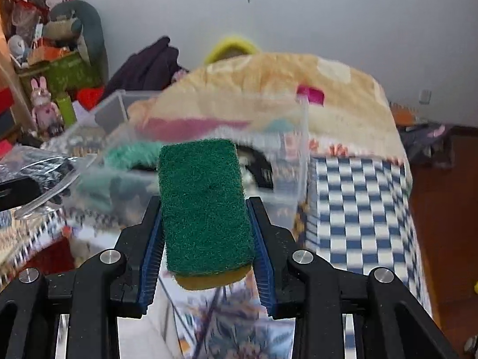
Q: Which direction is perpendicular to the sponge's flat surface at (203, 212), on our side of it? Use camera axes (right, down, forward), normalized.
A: (0.11, -0.40, -0.91)
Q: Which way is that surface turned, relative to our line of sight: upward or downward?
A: Up.
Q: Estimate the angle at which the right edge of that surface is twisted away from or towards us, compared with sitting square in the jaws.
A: 0 degrees.
